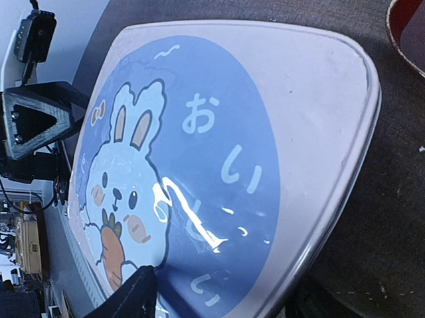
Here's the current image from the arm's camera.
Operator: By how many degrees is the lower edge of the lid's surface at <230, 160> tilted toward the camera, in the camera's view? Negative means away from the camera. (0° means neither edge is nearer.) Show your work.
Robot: Normal (right, down, forward): [-0.52, -0.13, -0.84]
Result: 8
